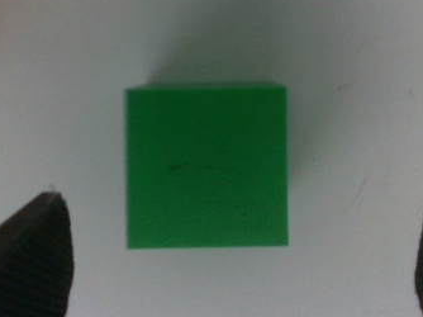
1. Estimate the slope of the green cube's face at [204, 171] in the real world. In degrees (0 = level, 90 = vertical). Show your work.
Normal (right, down, forward): [0.01, 0.17, -0.99]
Up: [0.00, 0.18, -0.98]
Result: 1 degree
